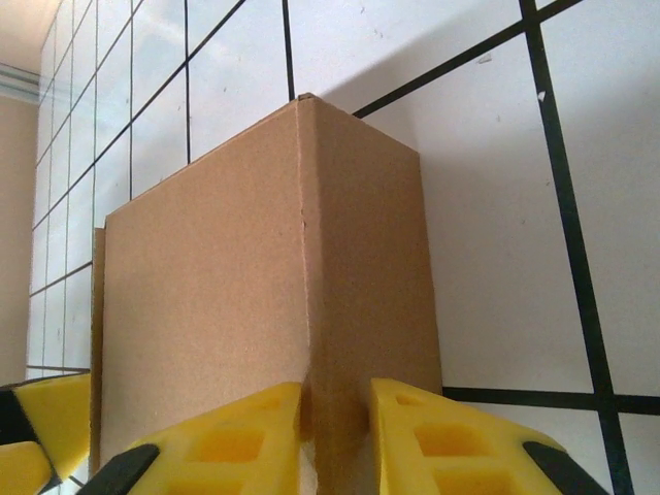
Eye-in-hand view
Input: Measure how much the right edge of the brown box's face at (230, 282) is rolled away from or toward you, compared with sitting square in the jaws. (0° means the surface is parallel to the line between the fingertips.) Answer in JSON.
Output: {"direction": "toward", "degrees": 43}
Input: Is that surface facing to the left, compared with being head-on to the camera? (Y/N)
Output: Y
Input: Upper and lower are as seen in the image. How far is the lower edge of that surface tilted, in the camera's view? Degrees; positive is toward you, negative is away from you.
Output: 2
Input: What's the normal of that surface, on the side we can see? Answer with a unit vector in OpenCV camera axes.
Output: [-0.70, -0.07, -0.71]
